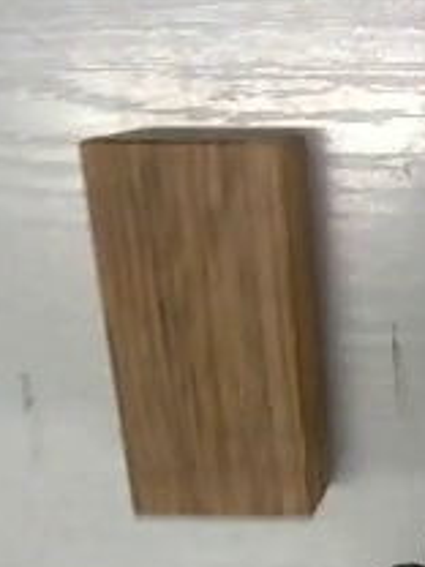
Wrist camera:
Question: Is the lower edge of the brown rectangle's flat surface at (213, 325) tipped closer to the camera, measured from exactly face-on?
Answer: no

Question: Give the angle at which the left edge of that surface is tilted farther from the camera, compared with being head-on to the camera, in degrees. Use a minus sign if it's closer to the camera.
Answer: 18

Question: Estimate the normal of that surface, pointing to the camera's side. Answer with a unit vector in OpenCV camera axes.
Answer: x=-0.31, y=0.20, z=-0.93

